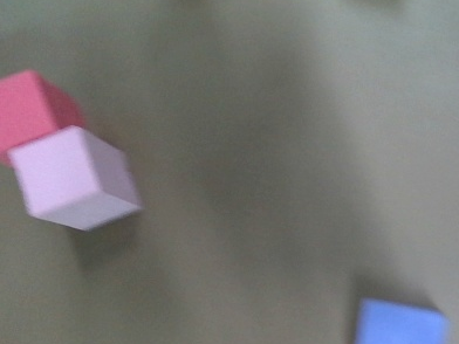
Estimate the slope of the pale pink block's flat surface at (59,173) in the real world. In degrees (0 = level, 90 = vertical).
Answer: 5°
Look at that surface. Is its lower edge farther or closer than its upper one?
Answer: Closer
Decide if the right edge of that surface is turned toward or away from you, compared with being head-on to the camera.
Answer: Toward me
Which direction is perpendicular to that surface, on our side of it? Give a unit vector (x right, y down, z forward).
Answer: (-0.35, -0.26, -0.90)
